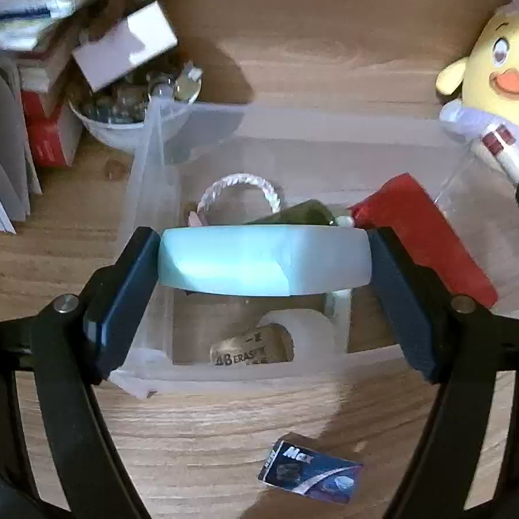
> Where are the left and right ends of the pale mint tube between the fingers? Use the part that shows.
(158, 257) and (370, 258)
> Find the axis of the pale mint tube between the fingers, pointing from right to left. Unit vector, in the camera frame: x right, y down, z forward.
(-1.00, -0.01, -0.05)
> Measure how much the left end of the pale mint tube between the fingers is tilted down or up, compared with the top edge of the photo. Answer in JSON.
{"direction": "none", "degrees": 0}
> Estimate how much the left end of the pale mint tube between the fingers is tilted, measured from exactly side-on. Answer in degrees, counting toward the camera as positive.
4
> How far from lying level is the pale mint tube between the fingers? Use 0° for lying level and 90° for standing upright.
4°
